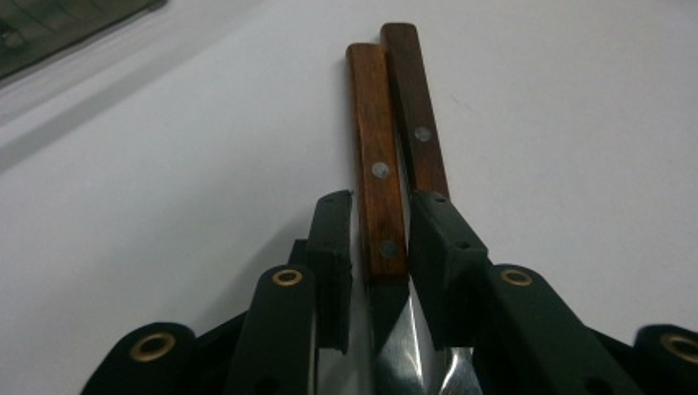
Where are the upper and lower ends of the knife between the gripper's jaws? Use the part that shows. (368, 43) and (396, 394)
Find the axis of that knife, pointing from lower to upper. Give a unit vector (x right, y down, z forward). (-0.04, -0.91, 0.41)
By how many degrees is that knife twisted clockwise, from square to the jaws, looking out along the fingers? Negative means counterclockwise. -3
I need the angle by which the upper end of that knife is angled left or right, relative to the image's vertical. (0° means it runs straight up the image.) left by 5°
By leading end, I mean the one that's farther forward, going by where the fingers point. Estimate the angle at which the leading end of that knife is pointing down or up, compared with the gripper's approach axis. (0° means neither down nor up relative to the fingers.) up by 47°
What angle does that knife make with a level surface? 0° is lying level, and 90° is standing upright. 2°
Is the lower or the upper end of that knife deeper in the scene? the upper end
